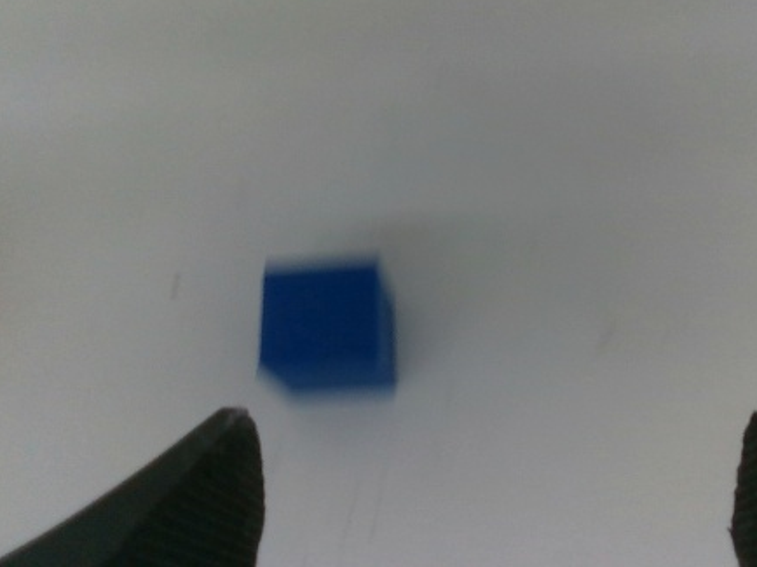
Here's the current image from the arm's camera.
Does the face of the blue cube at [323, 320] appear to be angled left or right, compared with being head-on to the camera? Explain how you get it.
Normal (right, down, forward): [-0.18, -0.41, -0.90]
Result: left
